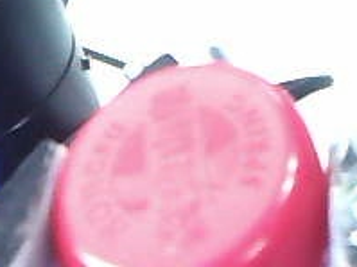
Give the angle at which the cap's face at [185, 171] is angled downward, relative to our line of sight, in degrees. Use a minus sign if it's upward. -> -35
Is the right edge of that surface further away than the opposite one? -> no
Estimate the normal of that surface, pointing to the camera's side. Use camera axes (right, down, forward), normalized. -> [-0.17, -0.60, -0.78]
